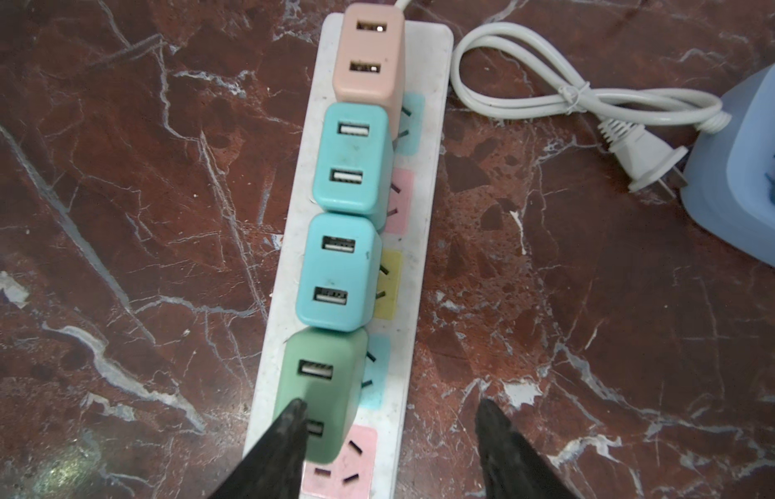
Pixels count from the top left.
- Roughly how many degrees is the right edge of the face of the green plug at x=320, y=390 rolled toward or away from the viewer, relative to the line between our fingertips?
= toward by 2°
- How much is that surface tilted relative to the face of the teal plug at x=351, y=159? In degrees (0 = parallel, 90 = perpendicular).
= 2°
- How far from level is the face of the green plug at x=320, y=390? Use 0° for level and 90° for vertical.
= 1°
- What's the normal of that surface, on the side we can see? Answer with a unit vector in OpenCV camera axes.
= x=-0.02, y=-0.14, z=-0.99
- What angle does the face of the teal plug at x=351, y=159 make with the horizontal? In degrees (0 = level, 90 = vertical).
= 1°
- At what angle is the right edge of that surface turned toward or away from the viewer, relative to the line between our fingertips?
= toward by 4°
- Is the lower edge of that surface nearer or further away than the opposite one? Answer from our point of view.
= nearer
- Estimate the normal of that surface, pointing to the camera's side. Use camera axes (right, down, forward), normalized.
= x=-0.06, y=-0.13, z=-0.99
